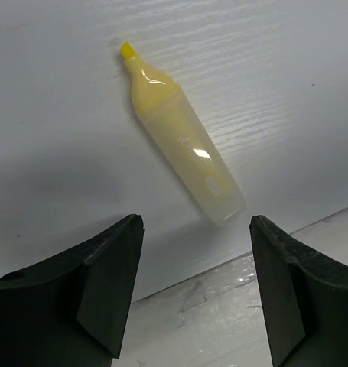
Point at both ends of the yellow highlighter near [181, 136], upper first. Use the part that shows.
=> [122, 43] and [233, 219]
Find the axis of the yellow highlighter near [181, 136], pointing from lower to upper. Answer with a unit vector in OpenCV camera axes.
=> [-0.52, -0.71, -0.47]
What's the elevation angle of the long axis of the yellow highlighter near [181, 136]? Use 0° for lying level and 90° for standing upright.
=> 2 deg
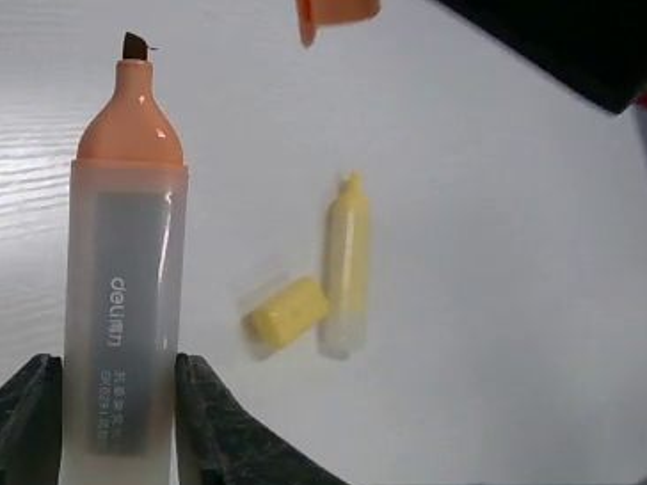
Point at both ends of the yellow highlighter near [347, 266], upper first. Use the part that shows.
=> [350, 173] and [343, 358]
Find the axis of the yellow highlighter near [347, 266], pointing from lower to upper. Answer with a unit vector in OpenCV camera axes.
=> [0.04, -0.93, 0.38]
